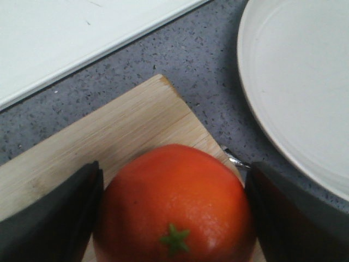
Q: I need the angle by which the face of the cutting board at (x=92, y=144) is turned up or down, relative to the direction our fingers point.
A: Up by 39°.
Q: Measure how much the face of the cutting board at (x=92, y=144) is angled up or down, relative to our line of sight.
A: Up by 13°.
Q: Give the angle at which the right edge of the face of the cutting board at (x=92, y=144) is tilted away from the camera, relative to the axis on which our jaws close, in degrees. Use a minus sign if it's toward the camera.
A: 5
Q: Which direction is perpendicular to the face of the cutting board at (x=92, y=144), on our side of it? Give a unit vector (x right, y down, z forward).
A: [0.13, -0.27, -0.95]
